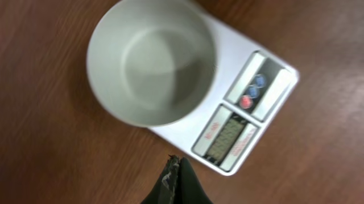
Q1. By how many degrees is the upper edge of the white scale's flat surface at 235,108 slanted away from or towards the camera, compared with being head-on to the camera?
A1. towards the camera by 6°

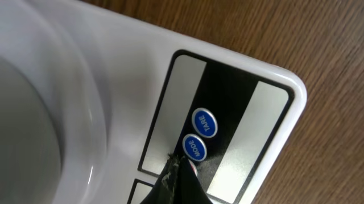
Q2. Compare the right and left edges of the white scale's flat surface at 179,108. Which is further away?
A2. the left edge

